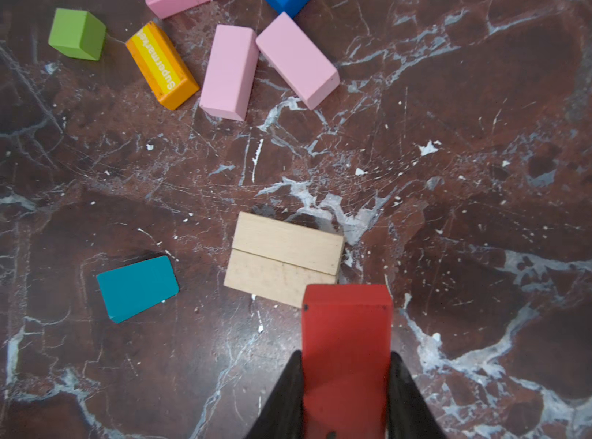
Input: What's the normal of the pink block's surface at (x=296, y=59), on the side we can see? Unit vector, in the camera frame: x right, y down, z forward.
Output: [-0.31, -0.05, -0.95]
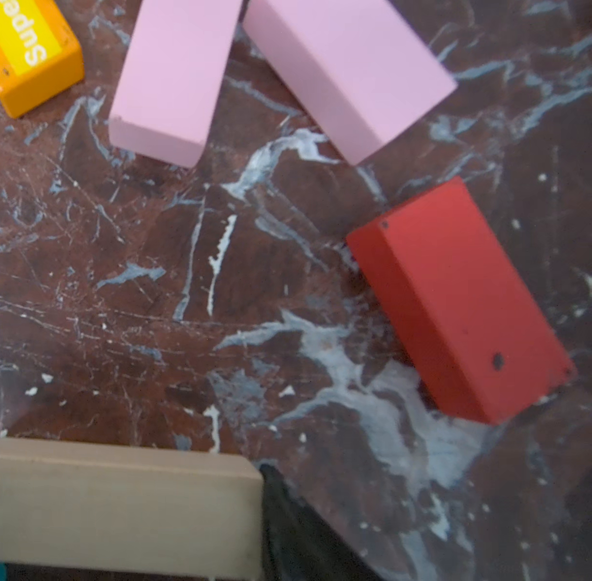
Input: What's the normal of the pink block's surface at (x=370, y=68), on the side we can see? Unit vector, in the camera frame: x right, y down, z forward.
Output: [0.47, -0.08, -0.88]
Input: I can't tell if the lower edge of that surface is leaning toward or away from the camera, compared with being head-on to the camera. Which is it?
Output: Toward the camera
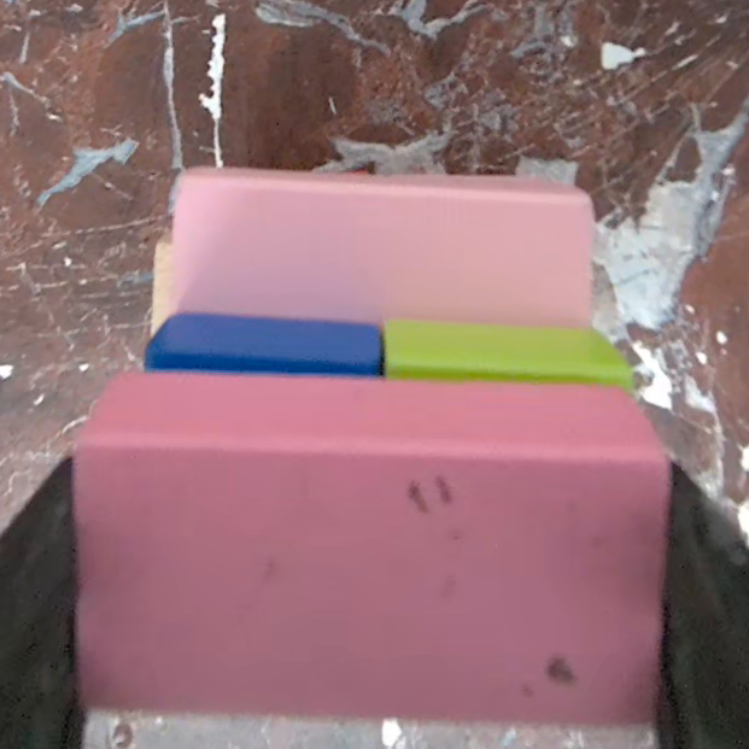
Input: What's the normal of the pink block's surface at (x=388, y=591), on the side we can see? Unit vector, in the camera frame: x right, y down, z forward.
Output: [-0.01, 0.43, -0.91]
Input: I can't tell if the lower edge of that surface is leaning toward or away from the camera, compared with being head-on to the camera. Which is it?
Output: Away from the camera
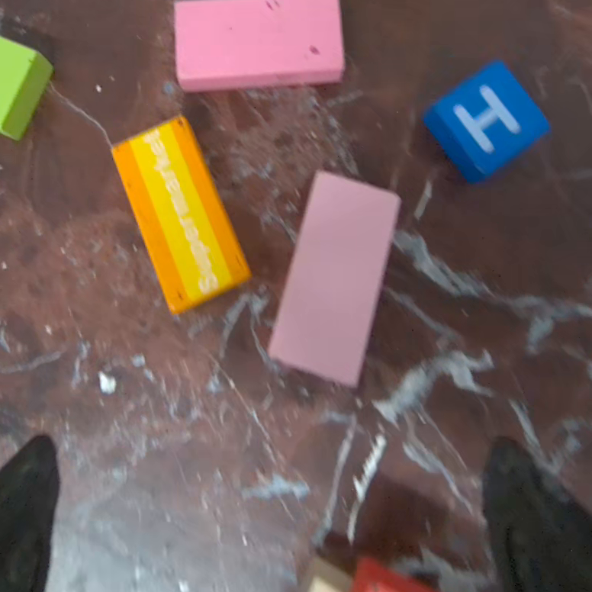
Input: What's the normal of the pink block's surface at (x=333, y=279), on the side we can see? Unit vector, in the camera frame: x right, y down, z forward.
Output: [0.01, 0.02, -1.00]
